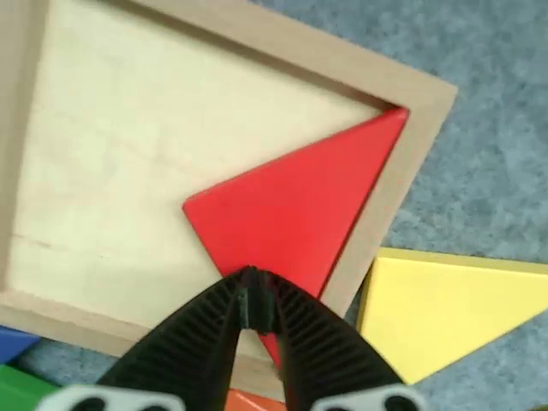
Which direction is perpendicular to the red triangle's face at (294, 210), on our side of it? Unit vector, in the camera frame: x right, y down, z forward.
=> (-0.07, 0.37, -0.93)
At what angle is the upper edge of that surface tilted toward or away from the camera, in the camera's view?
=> Toward by 22 degrees
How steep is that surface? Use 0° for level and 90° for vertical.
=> 3 degrees
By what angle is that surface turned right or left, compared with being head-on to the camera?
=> Left by 2 degrees
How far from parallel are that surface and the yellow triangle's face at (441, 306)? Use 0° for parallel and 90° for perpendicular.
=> 3 degrees
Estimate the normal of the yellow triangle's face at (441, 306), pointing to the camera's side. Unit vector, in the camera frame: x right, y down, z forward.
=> (-0.06, 0.41, -0.91)
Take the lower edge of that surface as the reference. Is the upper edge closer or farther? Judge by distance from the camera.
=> Closer
